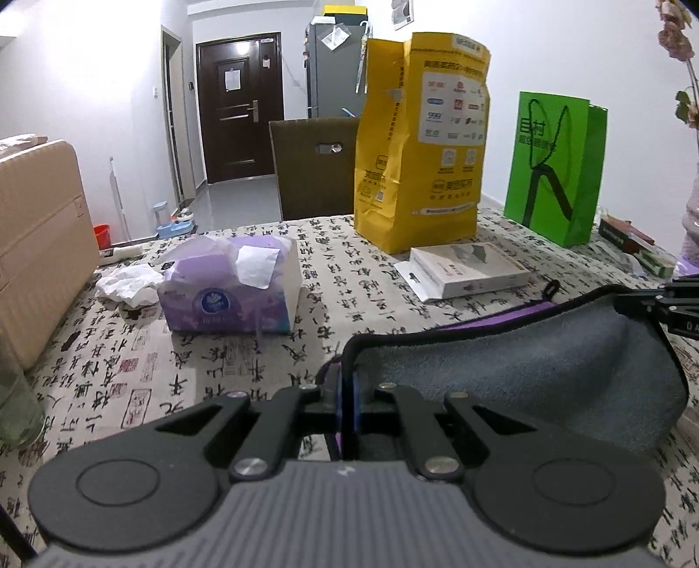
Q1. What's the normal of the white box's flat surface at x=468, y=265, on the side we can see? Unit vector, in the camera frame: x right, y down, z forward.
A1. [0.00, -0.85, -0.52]

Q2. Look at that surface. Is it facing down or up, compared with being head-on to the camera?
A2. Up

